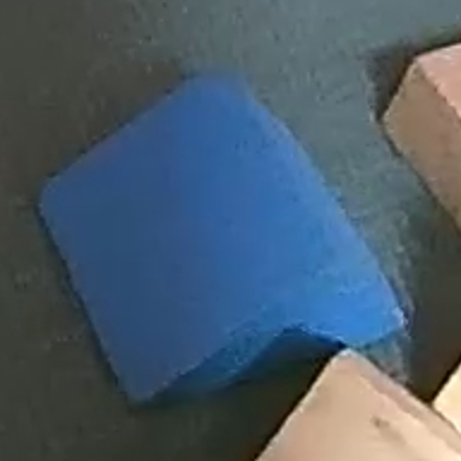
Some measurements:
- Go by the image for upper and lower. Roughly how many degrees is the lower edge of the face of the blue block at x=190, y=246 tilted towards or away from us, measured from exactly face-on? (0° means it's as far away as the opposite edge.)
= 17 degrees towards
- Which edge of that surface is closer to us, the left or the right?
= right
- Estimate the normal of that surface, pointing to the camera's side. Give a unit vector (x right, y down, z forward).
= x=-0.31, y=-0.29, z=-0.91
